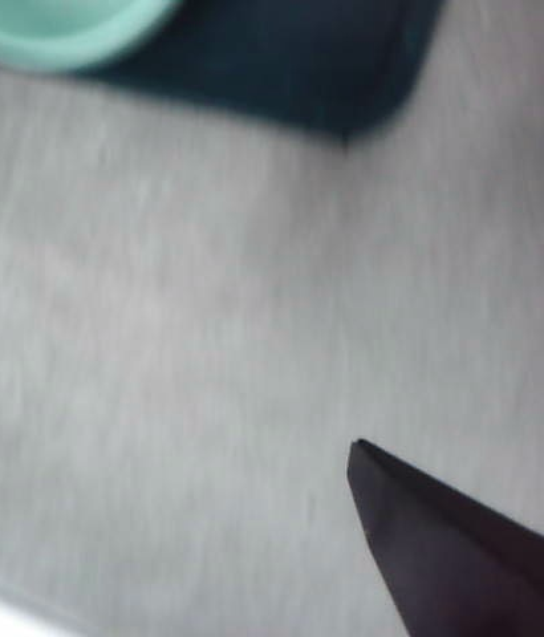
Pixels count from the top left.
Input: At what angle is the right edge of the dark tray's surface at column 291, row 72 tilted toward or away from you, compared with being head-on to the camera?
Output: 1 deg toward
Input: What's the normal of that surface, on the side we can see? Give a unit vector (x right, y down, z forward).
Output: x=-0.04, y=0.10, z=-0.99
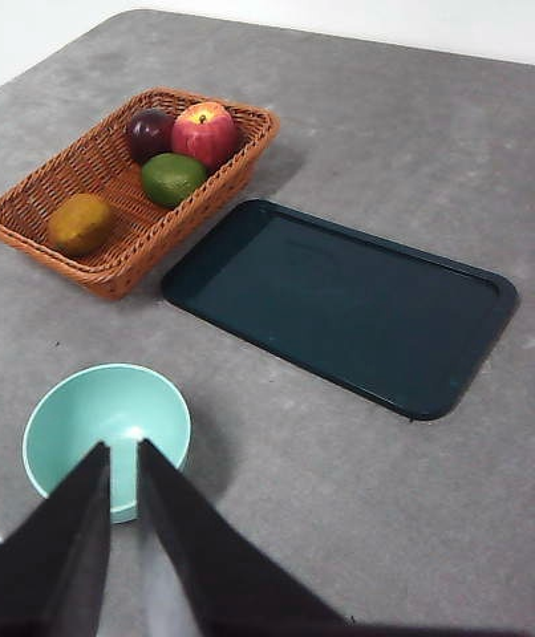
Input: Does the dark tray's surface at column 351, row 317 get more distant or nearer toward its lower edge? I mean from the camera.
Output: Nearer
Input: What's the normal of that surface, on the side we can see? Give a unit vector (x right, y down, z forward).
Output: x=-0.02, y=-0.66, z=-0.75
